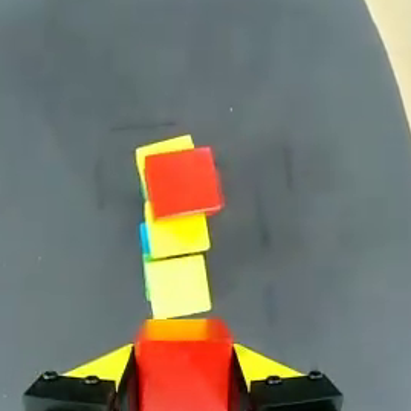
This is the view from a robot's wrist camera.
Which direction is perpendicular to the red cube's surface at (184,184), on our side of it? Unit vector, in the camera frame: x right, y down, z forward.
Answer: [0.16, -0.22, -0.96]
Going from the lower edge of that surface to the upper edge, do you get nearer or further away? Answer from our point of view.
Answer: Further away.
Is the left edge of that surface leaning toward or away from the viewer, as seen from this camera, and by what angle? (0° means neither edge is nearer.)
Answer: Toward by 6°.
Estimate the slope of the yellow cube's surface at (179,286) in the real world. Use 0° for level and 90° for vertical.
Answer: 1°.
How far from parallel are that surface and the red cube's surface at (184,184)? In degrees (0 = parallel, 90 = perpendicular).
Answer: 5°.
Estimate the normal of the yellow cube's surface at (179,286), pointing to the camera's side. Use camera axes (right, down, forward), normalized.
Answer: [0.20, -0.15, -0.97]
